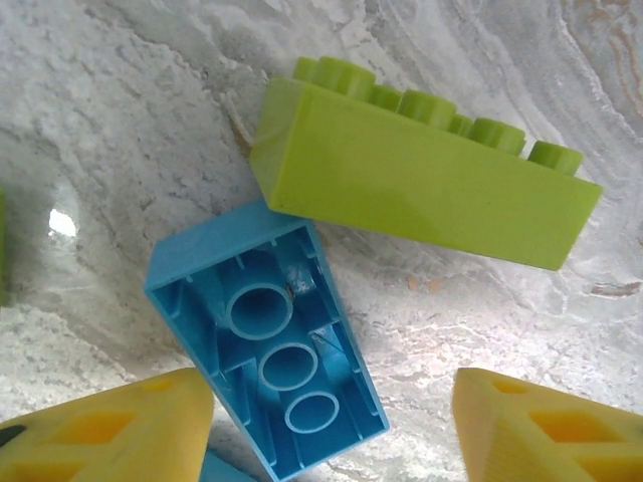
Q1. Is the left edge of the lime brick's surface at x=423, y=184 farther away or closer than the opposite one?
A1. Closer.

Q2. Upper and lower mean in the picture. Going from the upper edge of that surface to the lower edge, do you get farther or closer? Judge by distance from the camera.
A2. Farther.

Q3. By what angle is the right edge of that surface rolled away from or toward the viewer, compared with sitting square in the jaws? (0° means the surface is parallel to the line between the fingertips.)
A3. Away by 16°.

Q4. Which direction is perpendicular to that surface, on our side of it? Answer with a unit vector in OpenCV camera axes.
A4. (0.25, 0.40, -0.88)

